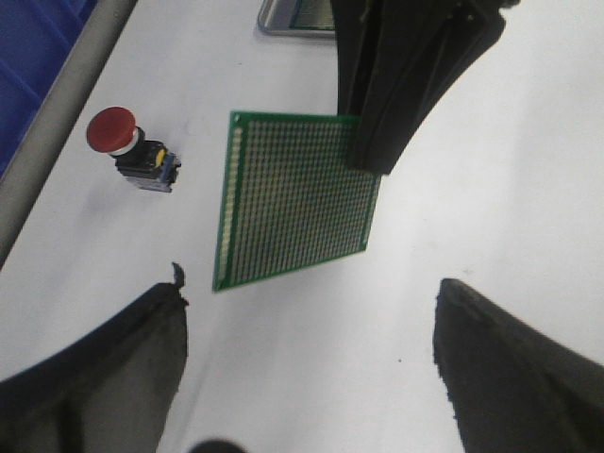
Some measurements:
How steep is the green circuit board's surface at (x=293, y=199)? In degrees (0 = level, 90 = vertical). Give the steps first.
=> Normal (right, down, forward): (0.68, 0.35, -0.65)
Up: (-0.20, -0.36, -0.91)
Result: 71 deg.
